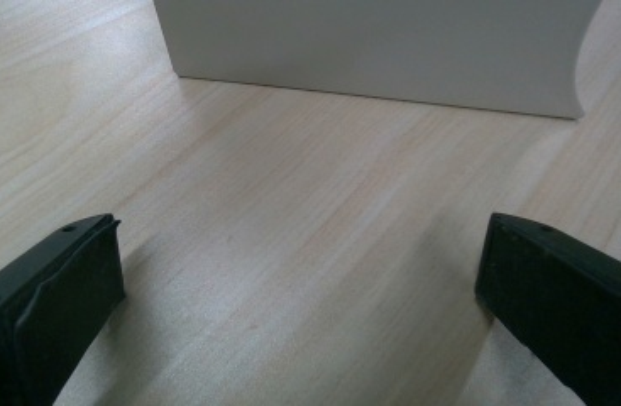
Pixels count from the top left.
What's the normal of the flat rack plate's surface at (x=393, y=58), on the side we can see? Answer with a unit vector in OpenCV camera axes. (-0.08, 0.83, -0.55)
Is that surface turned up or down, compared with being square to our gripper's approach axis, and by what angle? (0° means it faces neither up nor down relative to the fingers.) 40° down
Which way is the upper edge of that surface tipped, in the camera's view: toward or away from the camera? toward
